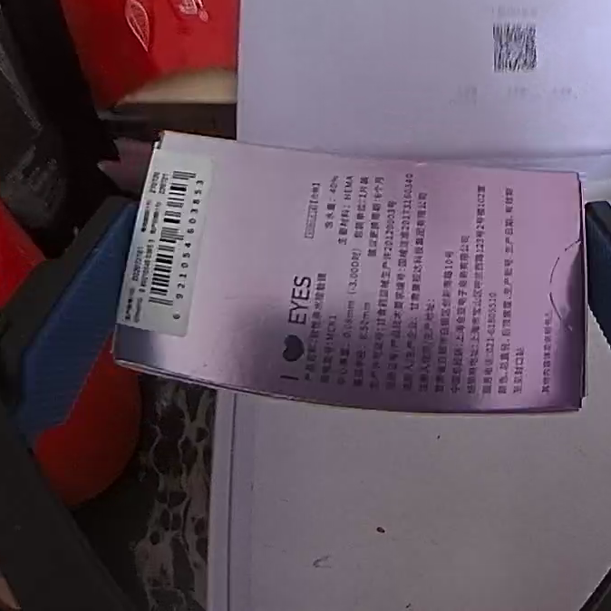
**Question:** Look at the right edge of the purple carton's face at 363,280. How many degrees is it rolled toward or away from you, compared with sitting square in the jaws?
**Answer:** 0 deg

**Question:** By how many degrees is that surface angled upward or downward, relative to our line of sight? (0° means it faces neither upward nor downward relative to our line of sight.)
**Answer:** up by 8 deg

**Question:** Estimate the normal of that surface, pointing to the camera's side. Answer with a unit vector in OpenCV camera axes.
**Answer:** [-0.06, -0.10, -0.99]

